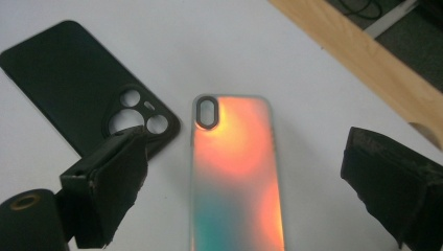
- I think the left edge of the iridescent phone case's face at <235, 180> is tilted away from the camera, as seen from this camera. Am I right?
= no
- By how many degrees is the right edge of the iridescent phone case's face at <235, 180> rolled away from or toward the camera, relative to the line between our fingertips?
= away by 6 deg
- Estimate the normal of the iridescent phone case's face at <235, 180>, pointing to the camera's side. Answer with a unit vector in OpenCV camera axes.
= (0.11, -0.36, -0.93)
